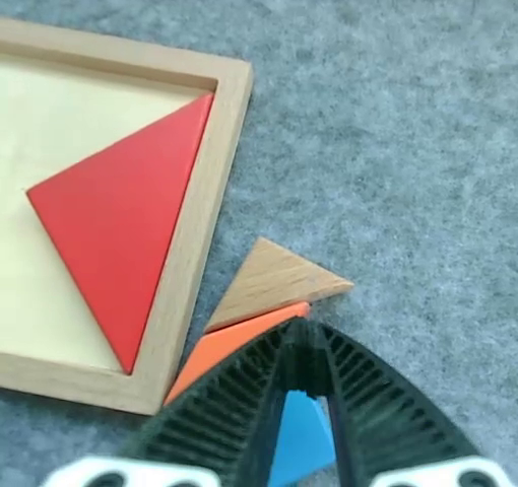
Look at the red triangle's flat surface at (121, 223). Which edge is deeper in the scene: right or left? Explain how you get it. Normal (right, down, forward): x=-0.11, y=-0.26, z=-0.96
Result: Left
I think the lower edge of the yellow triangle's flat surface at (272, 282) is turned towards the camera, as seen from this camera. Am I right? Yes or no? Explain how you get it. Normal (right, down, forward): x=-0.14, y=-0.28, z=-0.95
Result: Yes
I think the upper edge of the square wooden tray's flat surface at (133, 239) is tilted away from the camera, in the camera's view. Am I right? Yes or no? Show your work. Normal (right, down, forward): x=-0.11, y=-0.26, z=-0.96
Result: Yes
